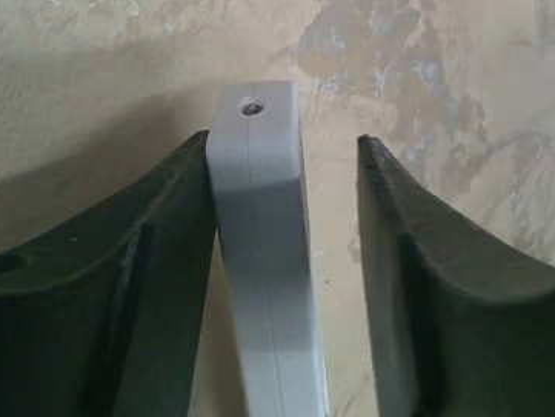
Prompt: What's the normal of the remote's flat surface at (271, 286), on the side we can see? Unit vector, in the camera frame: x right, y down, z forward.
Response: x=0.03, y=0.59, z=-0.81

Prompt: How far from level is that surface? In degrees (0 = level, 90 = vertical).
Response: 48 degrees

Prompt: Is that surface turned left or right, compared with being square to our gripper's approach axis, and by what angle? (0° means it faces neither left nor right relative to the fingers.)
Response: right by 5 degrees

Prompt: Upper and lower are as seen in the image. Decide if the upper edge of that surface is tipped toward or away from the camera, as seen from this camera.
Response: toward

